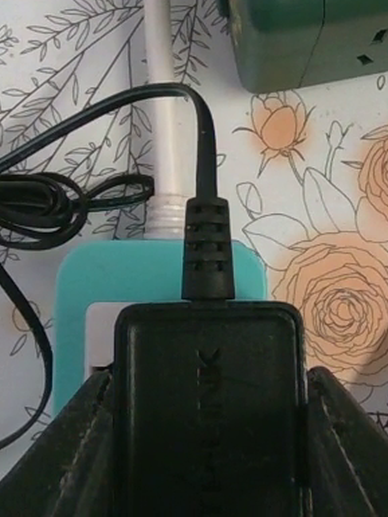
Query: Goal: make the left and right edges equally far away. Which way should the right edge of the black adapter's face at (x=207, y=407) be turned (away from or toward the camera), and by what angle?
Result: Turn it toward the camera by 1 deg
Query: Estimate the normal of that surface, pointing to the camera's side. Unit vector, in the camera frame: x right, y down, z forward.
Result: [-0.01, -0.14, -0.99]
